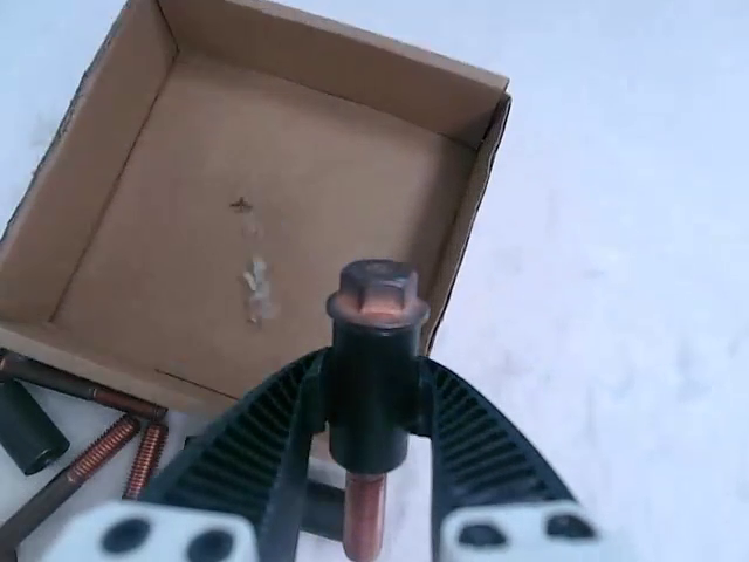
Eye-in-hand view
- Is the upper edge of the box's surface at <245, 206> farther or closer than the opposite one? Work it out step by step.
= Normal (right, down, forward): [0.01, -0.20, -0.98]
Result: Farther.
